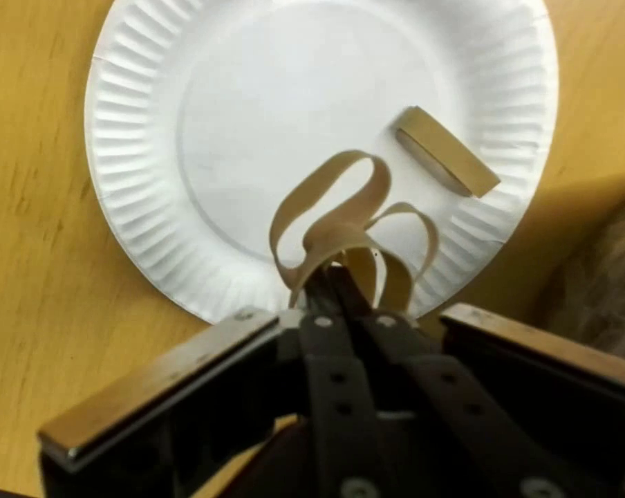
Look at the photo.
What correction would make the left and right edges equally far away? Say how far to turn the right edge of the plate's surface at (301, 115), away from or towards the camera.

Turn it 4 deg towards the camera.

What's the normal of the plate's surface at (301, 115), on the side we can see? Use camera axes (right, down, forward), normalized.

[0.08, 0.37, -0.92]

